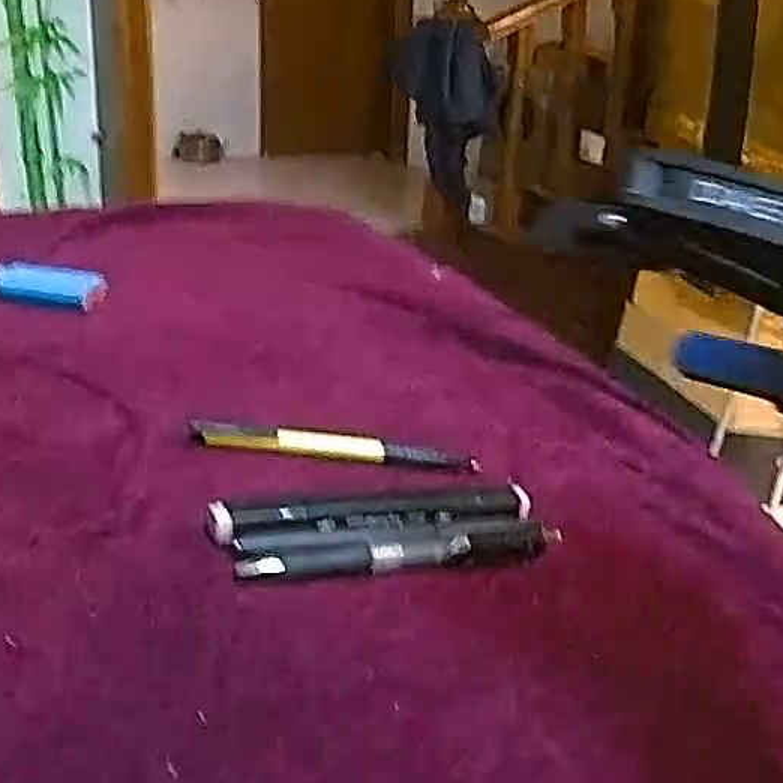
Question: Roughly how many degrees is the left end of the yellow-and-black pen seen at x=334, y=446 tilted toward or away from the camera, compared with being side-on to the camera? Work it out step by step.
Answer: Ends: left x=189, y=432; right x=477, y=466
Axis, right to left (right, down, forward): [-0.98, -0.10, -0.16]
Result: 6° toward

